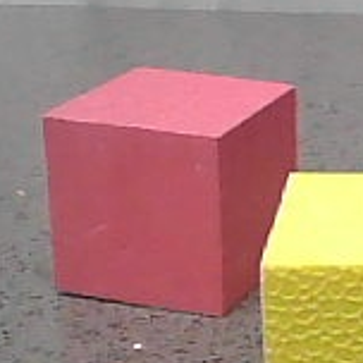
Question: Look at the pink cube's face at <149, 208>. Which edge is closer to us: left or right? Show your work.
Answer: Normal (right, down, forward): x=-0.47, y=0.34, z=-0.81
Result: Right.

